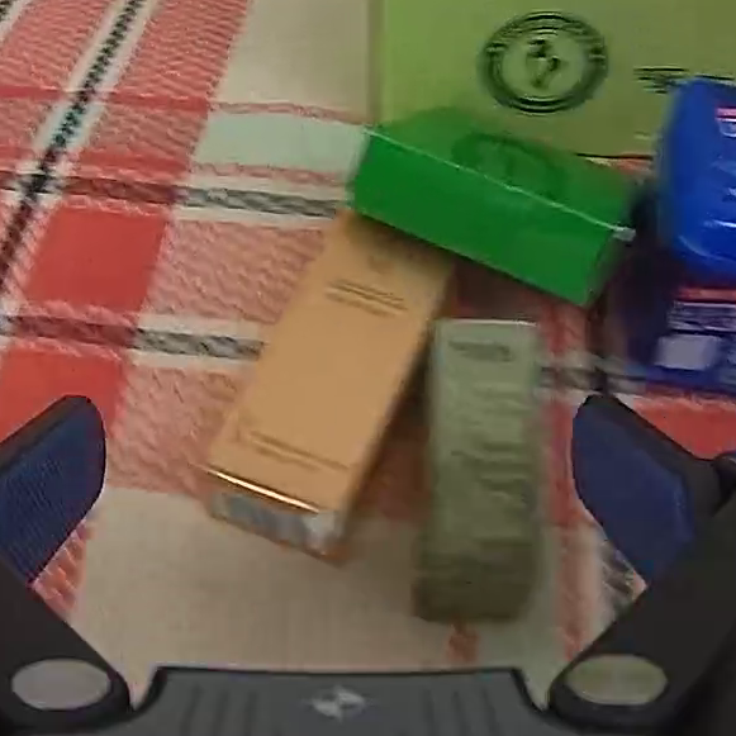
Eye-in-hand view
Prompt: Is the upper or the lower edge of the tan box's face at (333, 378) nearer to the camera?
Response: Lower

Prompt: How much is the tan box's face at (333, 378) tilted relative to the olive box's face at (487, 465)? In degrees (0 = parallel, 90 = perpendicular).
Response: 2°

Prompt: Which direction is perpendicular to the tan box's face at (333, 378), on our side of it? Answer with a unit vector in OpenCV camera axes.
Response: (0.06, -0.57, -0.82)

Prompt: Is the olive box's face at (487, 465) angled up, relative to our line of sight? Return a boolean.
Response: True

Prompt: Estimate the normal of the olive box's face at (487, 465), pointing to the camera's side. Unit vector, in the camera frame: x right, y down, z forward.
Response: (0.04, -0.57, -0.82)

